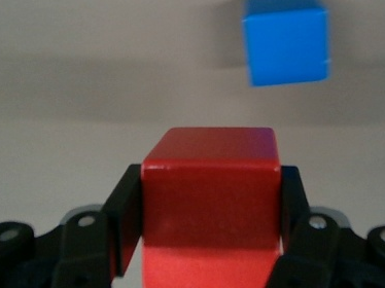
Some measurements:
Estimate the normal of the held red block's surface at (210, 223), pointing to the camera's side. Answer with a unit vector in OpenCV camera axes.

[-0.13, 0.35, -0.93]

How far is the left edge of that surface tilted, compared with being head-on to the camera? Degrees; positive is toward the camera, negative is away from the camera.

-6

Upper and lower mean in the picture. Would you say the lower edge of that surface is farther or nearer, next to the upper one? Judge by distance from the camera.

Farther.

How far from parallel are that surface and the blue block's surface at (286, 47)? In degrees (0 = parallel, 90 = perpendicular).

16 deg.

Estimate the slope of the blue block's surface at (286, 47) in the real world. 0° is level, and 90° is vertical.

1 deg.

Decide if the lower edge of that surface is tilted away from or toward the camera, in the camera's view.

Away.

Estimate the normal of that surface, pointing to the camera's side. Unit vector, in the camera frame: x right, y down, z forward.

[-0.13, 0.59, -0.80]

